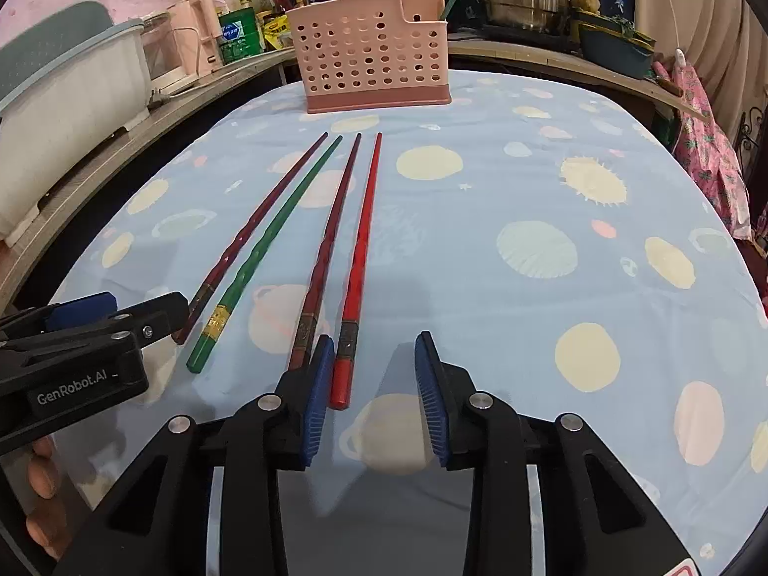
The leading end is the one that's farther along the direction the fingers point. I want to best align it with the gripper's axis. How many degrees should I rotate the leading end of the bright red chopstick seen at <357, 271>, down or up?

Turn it 34 degrees down

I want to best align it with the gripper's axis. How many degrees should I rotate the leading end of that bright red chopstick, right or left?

Turn it 5 degrees left

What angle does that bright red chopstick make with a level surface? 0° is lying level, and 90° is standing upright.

0 degrees

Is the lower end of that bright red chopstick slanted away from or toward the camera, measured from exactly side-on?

Toward

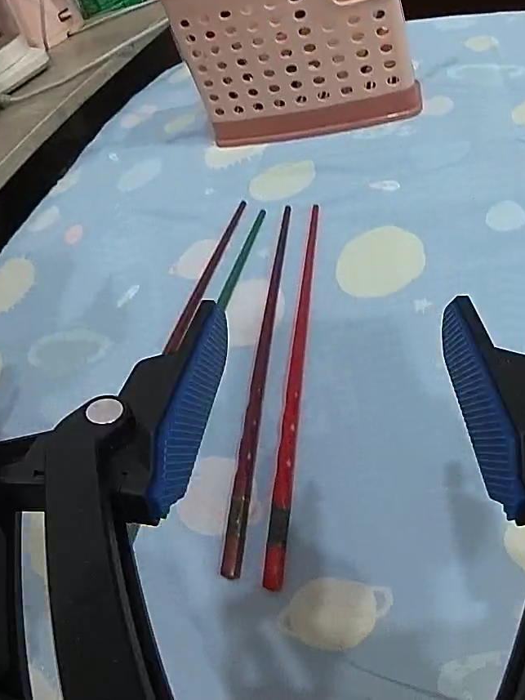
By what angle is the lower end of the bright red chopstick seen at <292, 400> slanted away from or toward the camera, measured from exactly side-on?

32 degrees toward

